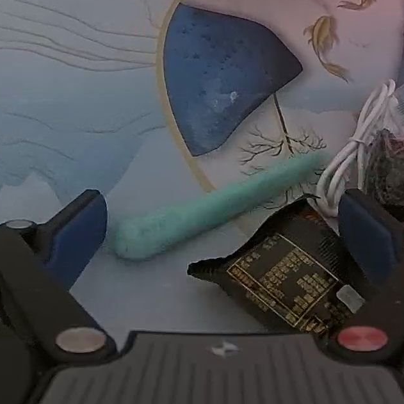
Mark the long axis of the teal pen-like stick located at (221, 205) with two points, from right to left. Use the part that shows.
(326, 156) and (113, 250)

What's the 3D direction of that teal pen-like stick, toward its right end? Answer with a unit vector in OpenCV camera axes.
x=0.83, y=-0.36, z=0.42

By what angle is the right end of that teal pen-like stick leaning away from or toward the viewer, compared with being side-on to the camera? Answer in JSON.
{"direction": "away", "degrees": 28}

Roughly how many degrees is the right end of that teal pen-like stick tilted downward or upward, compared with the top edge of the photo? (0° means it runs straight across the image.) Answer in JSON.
{"direction": "up", "degrees": 24}

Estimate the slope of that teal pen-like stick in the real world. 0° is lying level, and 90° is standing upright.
2 degrees

